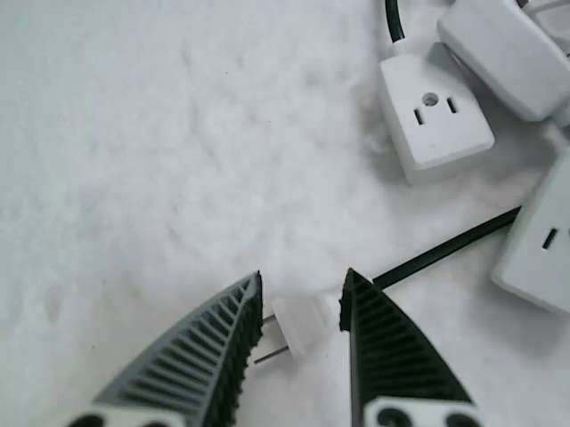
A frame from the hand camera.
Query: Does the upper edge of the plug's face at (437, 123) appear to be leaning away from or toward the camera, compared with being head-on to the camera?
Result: Away.
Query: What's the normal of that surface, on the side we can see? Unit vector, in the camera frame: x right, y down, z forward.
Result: x=-0.24, y=-0.24, z=-0.94
